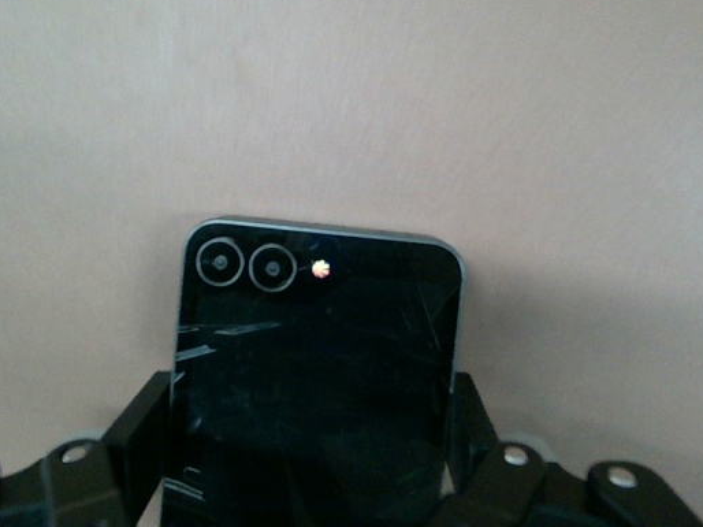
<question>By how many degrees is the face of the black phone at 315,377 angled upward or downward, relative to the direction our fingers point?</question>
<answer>Up by 7°.</answer>
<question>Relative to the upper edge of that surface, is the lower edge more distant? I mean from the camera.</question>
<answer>Yes.</answer>
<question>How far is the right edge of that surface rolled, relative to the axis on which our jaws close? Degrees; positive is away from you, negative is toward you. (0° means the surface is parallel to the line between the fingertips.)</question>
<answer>1</answer>
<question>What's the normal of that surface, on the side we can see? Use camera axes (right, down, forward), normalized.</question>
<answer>(0.02, 0.11, -0.99)</answer>
